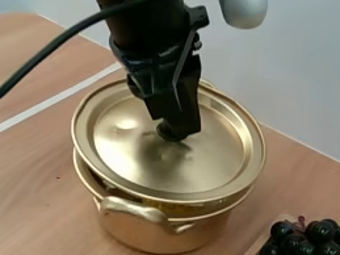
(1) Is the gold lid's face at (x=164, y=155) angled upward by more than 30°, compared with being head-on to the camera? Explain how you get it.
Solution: Normal (right, down, forward): (0.22, -0.78, -0.59)
Result: Yes
